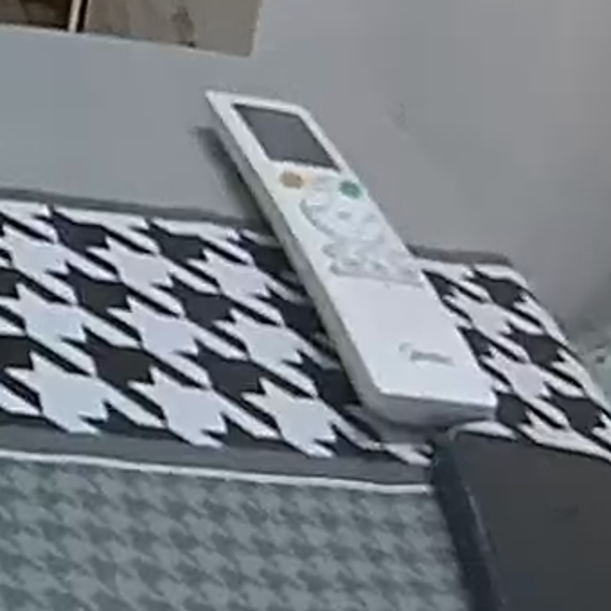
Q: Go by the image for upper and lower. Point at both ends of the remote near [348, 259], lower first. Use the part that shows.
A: [451, 449] and [227, 78]
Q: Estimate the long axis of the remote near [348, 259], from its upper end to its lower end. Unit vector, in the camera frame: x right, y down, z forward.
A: [0.33, 0.58, -0.74]
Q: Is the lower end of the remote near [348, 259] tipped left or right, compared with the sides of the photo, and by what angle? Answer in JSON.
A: {"direction": "right", "degrees": 31}
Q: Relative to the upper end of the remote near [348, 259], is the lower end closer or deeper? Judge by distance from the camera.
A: Closer.
